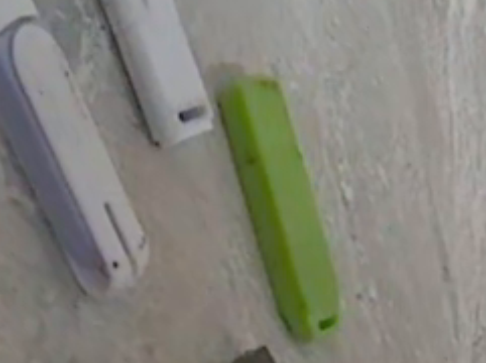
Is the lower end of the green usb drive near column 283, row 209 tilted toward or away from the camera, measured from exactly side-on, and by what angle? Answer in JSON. {"direction": "toward", "degrees": 2}
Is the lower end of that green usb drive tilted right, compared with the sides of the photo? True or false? True.
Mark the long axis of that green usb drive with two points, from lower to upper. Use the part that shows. column 319, row 334 and column 244, row 76
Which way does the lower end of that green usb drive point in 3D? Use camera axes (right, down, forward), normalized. (0.30, 0.95, -0.06)
